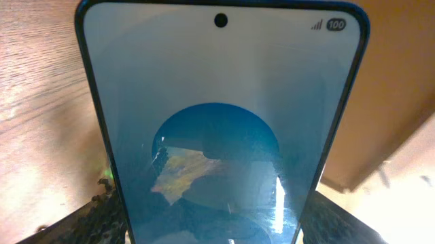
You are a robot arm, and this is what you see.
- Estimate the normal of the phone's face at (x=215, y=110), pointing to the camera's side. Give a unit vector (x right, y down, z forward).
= (-0.03, 0.44, -0.90)
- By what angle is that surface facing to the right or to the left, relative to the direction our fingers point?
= left by 1 deg
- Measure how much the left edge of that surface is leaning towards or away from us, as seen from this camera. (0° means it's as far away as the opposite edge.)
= away by 2 deg
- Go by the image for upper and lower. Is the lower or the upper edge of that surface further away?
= lower
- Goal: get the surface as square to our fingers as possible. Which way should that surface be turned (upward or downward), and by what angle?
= 0 deg
